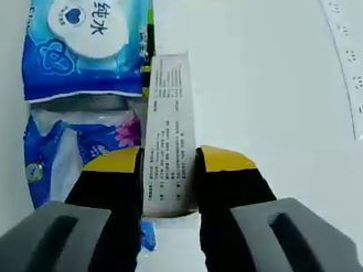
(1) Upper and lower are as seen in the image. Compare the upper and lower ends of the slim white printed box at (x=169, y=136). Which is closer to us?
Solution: lower
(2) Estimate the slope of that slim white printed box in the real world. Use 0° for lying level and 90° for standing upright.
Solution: 31°
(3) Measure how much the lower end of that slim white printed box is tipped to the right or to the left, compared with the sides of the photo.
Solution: left by 1°
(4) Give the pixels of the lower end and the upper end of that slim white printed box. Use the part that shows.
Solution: (x=168, y=218) and (x=170, y=53)
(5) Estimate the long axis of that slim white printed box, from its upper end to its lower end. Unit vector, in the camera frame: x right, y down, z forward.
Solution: x=0.03, y=0.83, z=-0.55
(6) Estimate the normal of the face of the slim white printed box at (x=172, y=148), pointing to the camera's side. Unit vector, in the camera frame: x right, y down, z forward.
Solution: x=0.04, y=-0.55, z=-0.83
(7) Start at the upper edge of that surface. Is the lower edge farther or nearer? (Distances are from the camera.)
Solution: nearer
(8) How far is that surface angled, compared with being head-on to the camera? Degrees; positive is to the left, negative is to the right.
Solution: -1
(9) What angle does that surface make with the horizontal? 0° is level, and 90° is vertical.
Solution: 32°
